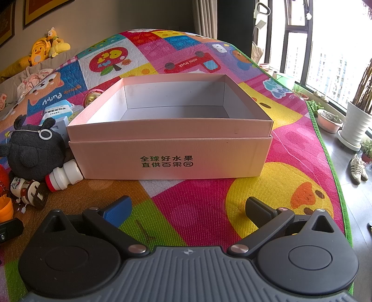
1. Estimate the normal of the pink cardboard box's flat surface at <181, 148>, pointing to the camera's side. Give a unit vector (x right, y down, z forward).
(0.02, 0.71, -0.70)
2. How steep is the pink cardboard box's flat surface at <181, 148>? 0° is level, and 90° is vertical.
83 degrees
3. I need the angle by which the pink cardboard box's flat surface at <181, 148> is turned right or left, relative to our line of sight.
0 degrees
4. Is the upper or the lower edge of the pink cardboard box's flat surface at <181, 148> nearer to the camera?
the upper edge
